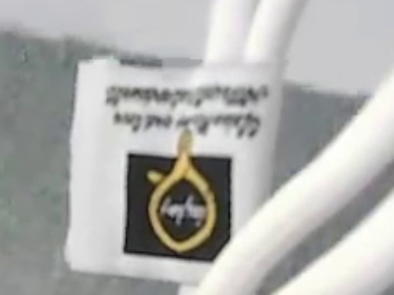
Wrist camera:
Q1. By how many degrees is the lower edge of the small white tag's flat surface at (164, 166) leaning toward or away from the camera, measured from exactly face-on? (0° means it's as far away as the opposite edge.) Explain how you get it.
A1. Normal (right, down, forward): (-0.32, 0.00, -0.95)
Result: 1° away

